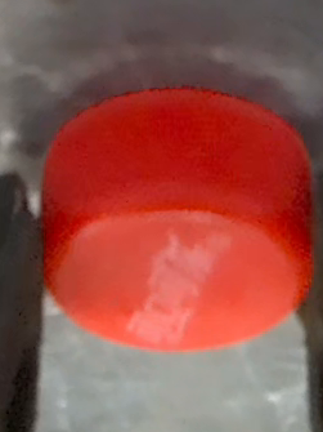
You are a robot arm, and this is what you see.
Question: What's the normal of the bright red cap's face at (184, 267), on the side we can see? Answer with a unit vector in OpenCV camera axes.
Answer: x=-0.01, y=0.80, z=-0.60

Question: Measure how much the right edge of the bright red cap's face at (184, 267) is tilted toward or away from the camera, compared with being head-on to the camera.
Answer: 0°.

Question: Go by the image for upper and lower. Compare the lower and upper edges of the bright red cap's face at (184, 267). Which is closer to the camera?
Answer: Upper.

